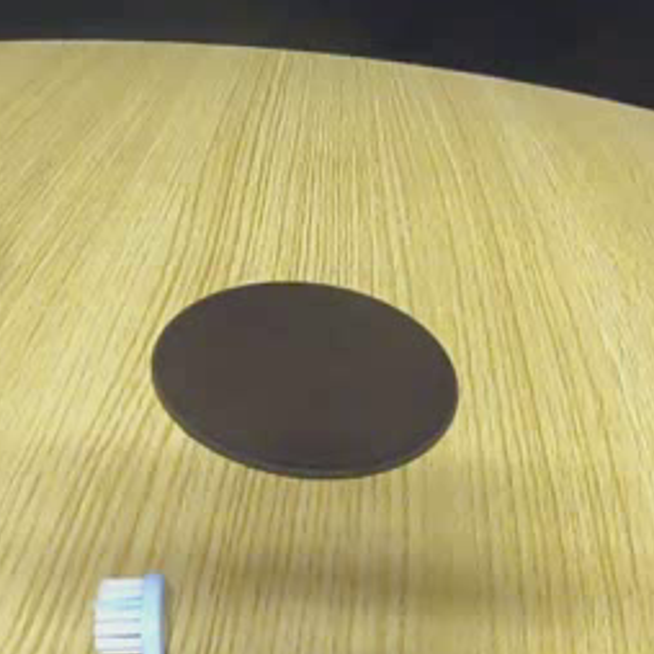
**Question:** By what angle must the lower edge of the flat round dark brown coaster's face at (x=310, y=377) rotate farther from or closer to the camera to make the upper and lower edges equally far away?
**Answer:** turn it 48 degrees farther from the camera

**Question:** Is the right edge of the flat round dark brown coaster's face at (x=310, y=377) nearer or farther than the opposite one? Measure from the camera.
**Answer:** farther

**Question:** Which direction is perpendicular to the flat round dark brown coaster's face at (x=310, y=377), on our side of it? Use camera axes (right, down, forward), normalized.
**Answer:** x=0.14, y=-0.79, z=-0.60

